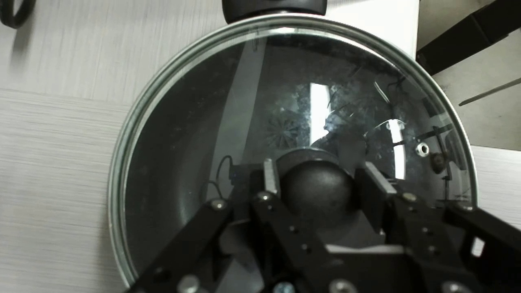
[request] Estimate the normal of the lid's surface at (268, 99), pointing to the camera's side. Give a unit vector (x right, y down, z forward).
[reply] [0.08, 0.03, -1.00]
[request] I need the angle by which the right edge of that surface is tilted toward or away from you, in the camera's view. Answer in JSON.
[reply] {"direction": "away", "degrees": 6}
